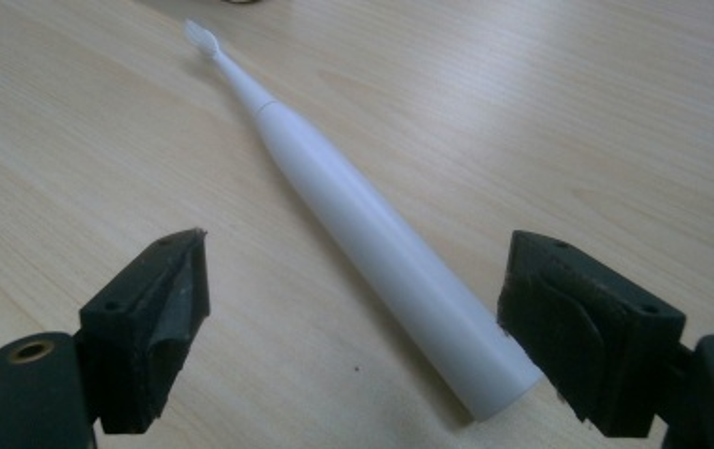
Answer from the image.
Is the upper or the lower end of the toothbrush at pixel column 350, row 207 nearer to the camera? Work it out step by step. Ends: upper column 188, row 20; lower column 514, row 399
Axis, lower to upper (right, down, forward): x=-0.58, y=-0.69, z=0.43
Result: the lower end
